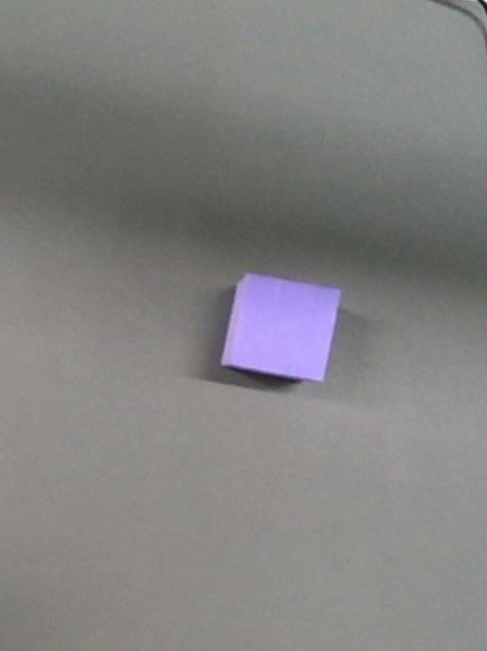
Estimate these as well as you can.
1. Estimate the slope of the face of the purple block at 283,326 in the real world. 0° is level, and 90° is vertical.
4 degrees
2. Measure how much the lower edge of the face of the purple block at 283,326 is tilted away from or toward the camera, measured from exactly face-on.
4 degrees toward
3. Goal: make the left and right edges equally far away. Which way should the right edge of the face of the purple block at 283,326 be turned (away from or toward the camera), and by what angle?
turn it 6 degrees toward the camera
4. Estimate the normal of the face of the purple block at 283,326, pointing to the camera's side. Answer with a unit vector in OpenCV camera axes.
[0.05, -0.08, -1.00]
